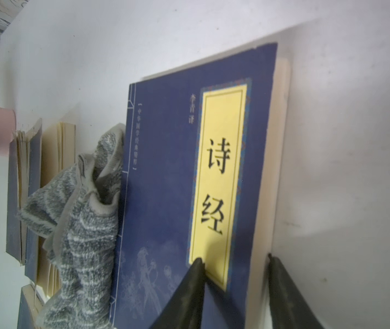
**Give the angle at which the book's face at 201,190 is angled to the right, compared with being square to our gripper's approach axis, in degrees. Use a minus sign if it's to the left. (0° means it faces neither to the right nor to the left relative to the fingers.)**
-37

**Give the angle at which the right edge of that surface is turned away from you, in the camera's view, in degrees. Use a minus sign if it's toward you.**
-42

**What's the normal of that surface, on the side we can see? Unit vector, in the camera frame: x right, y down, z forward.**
[-0.70, -0.03, -0.71]

